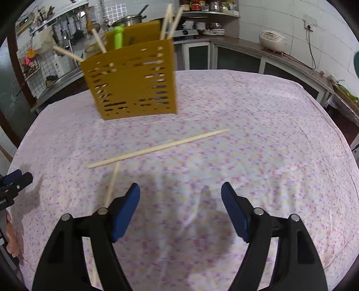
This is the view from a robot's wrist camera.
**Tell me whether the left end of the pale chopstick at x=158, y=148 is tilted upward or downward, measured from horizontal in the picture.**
down

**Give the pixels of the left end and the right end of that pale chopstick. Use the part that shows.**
x=87, y=167 and x=229, y=129

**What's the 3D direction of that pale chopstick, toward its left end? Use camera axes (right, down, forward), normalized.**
x=-0.96, y=0.25, z=-0.14

